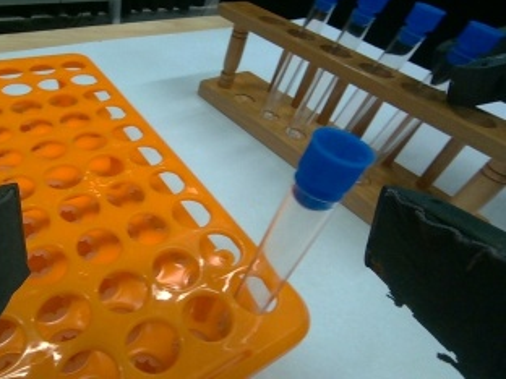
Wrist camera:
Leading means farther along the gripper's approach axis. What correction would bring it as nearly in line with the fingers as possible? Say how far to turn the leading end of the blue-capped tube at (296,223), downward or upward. Turn it 64° upward
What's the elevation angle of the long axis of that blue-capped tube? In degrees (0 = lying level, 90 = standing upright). 90°
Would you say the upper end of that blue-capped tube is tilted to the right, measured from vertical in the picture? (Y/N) Y
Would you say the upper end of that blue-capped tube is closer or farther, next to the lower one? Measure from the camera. Closer
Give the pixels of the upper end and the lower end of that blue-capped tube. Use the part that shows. (348,133) and (246,308)
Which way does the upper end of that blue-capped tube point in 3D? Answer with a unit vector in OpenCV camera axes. x=0.29, y=-0.72, z=-0.64
